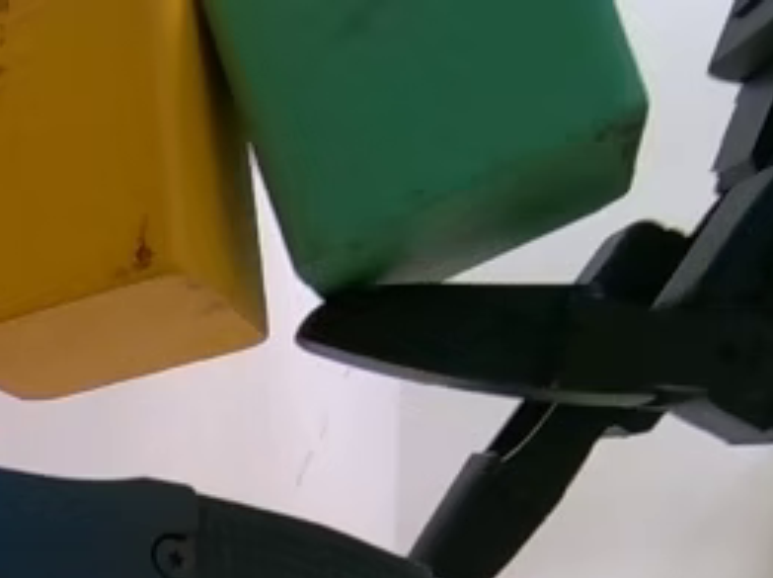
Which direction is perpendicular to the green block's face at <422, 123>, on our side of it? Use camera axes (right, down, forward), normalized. [0.00, -0.08, -1.00]
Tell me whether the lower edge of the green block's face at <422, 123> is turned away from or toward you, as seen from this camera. toward
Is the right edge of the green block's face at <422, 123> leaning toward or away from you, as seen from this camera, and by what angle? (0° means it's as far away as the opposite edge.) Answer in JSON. {"direction": "away", "degrees": 1}
